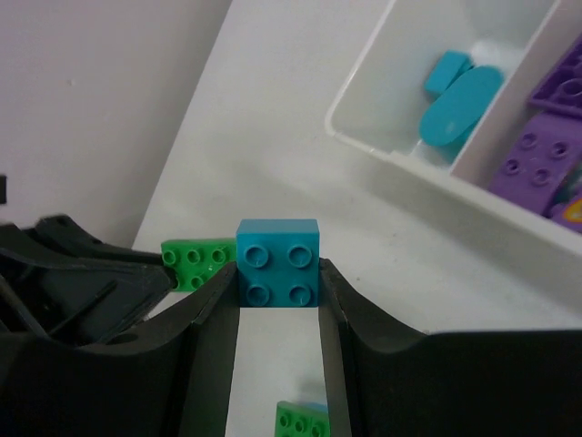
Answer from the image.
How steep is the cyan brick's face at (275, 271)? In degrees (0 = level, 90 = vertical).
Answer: 52 degrees.
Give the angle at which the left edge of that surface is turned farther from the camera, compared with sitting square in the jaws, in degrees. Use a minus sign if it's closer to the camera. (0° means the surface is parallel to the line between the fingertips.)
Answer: -1
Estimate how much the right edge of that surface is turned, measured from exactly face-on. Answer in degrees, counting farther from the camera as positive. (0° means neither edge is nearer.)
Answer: -2
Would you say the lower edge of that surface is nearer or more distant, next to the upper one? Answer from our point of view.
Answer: More distant.
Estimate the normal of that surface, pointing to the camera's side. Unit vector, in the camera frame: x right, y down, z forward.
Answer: [0.00, 0.21, -0.98]
